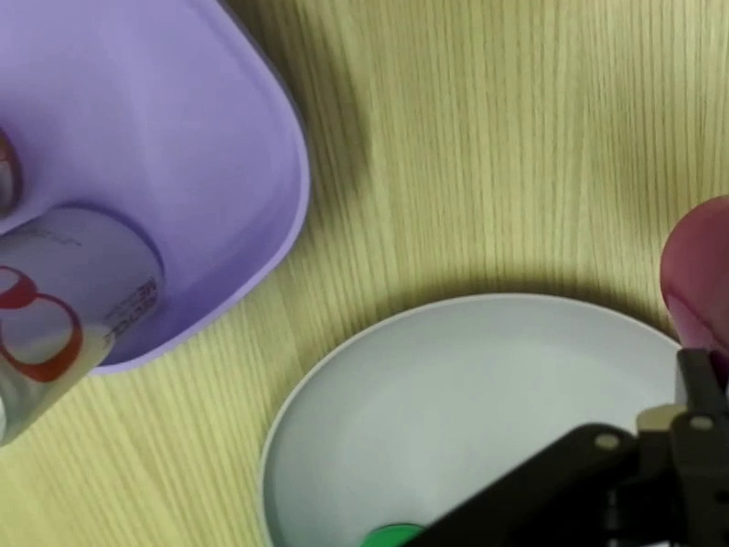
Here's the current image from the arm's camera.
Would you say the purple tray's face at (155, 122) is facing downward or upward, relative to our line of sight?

Downward.

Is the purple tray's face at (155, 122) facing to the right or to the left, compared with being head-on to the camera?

To the left.

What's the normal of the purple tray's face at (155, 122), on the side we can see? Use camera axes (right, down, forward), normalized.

[-0.25, 0.37, -0.89]

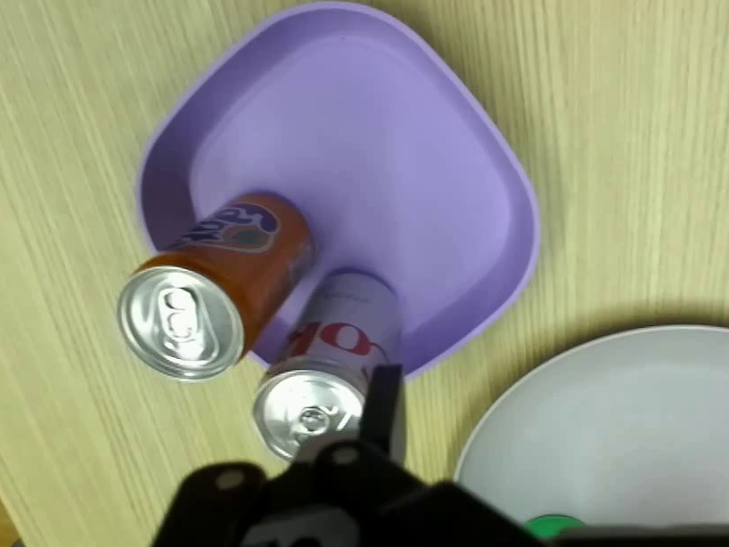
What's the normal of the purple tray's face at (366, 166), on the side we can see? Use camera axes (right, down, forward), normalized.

[-0.20, 0.38, -0.90]

